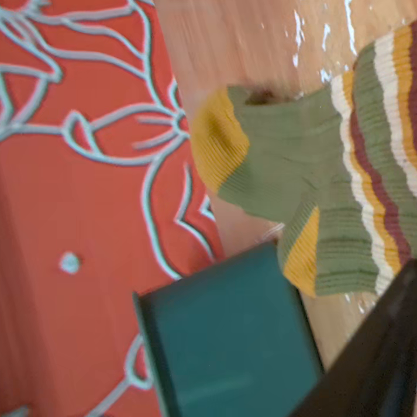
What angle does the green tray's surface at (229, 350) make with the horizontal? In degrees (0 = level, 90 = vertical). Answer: 84 deg.
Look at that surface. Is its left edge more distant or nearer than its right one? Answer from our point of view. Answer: Nearer.
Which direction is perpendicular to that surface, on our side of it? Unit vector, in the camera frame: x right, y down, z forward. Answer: (0.16, -0.18, -0.97)
